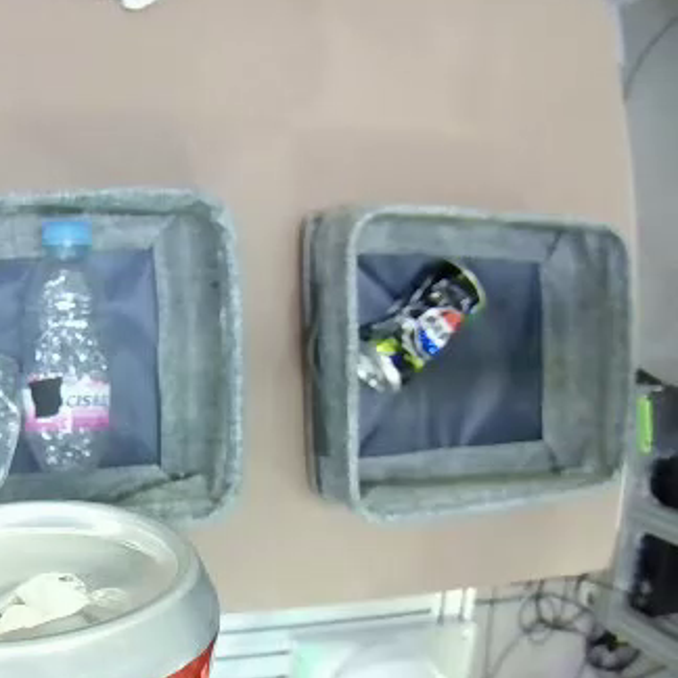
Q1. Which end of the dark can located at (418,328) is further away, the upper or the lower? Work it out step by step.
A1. Ends: upper (472,273); lower (363,382)
Axis, lower to upper (right, down, forward): [0.69, -0.65, 0.32]
Result: upper

